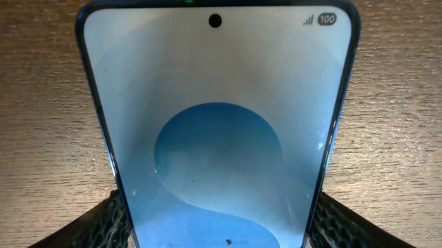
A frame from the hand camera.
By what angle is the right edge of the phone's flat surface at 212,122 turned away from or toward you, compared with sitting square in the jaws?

1 degree toward

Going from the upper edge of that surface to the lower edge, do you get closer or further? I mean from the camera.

Further

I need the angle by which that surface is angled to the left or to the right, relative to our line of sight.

4 degrees left

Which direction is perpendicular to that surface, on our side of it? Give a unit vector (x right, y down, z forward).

x=-0.02, y=0.42, z=-0.91

